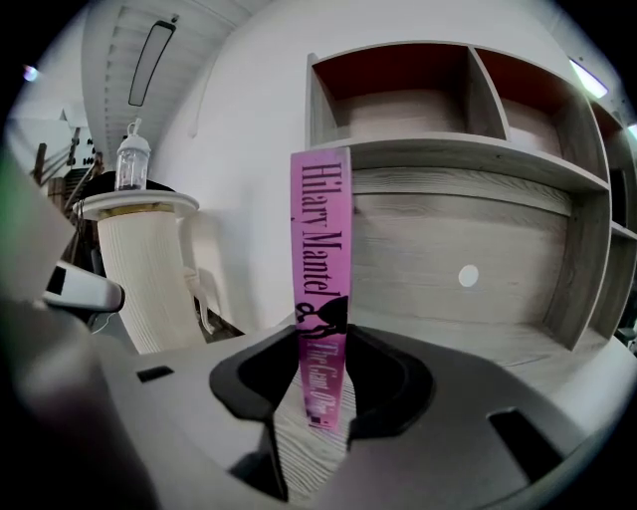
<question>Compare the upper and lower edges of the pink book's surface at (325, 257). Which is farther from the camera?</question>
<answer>The lower edge</answer>
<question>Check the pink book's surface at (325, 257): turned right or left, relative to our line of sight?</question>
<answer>Left</answer>
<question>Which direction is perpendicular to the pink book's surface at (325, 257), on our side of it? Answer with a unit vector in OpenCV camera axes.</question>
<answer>(-0.22, 0.16, -0.96)</answer>
